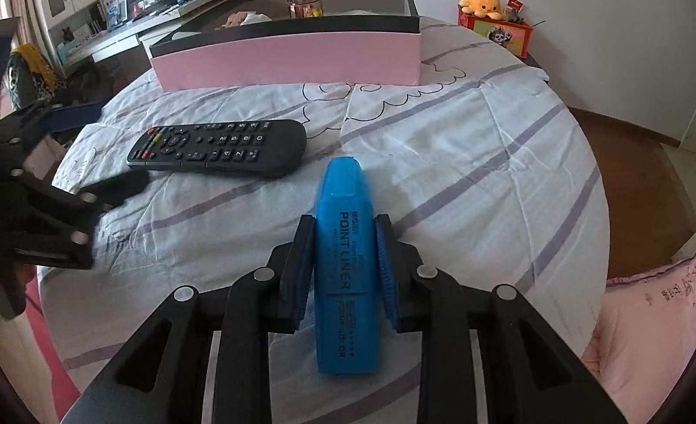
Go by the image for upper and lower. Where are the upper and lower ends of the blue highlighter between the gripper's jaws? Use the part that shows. (344, 156) and (346, 374)
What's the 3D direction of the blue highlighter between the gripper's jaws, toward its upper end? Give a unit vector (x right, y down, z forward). x=-0.01, y=-0.88, z=0.48
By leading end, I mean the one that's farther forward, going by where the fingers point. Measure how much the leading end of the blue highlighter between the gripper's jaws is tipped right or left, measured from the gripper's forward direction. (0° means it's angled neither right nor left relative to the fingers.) 0 degrees
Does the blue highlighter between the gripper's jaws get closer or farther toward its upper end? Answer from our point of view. Farther
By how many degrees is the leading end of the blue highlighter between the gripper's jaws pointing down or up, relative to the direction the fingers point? 35 degrees up
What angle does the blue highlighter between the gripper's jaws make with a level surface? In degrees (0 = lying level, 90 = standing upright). 6 degrees
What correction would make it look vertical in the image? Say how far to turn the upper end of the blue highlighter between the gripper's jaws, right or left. 0 degrees
